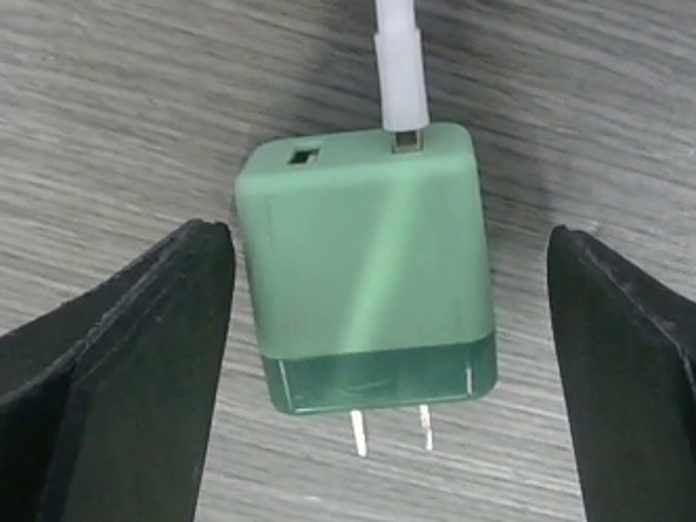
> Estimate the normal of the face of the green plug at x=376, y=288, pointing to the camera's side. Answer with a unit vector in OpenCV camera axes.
x=-0.09, y=0.35, z=-0.93
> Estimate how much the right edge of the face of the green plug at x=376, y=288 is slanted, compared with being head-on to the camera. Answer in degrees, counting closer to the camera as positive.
4
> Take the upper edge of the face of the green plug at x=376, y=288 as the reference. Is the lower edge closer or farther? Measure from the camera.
Farther
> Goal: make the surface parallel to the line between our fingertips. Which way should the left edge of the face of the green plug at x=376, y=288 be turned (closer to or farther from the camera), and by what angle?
Turn it closer to the camera by 2°
